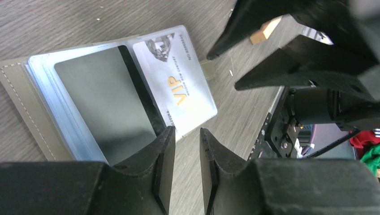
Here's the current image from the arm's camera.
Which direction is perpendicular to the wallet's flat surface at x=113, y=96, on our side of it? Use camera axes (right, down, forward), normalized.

[0.61, -0.08, -0.79]

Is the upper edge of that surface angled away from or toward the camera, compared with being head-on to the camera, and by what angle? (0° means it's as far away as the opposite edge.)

8 degrees away from the camera

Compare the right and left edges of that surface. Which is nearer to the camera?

The left edge

